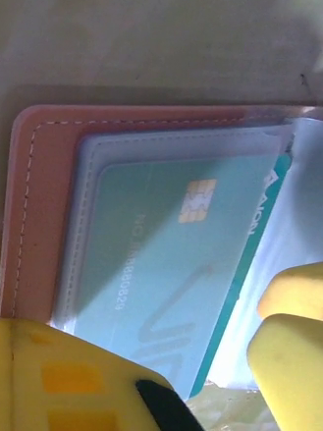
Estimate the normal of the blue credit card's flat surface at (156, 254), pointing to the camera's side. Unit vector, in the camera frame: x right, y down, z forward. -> (0.61, 0.41, -0.68)
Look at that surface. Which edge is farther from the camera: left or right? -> the right edge
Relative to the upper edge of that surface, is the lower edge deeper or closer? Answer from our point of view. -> deeper
